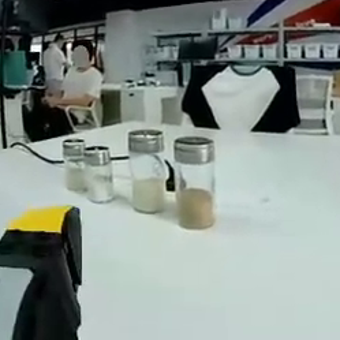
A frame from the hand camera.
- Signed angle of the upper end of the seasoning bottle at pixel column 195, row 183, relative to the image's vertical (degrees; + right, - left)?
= 0
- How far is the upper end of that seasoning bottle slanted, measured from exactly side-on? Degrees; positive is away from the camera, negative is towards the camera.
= -23
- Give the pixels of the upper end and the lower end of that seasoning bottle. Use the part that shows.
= column 195, row 137 and column 195, row 229
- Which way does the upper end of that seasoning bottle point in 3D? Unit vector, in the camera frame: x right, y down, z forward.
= (-0.01, -0.94, -0.33)
